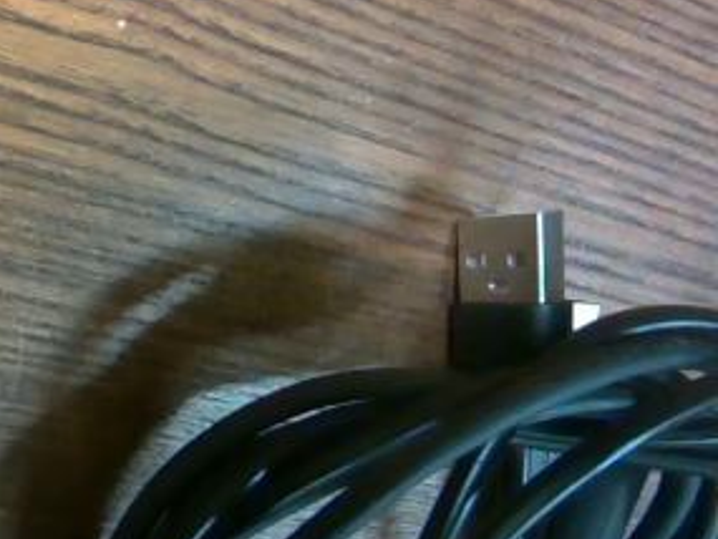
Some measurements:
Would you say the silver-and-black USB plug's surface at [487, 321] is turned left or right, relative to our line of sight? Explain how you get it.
Normal (right, down, forward): (-0.79, -0.04, -0.61)
Result: Left
